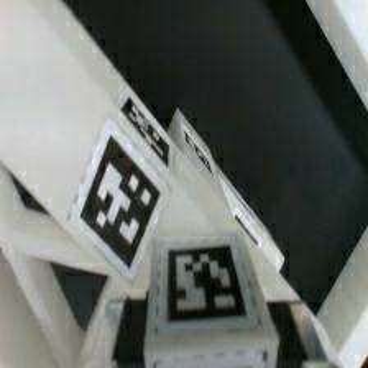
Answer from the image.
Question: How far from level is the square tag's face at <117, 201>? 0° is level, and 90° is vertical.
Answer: 1°

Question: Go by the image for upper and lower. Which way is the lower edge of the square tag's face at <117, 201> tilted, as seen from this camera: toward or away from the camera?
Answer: away from the camera

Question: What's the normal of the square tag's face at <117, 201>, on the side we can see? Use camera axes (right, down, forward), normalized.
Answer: x=0.07, y=0.30, z=-0.95

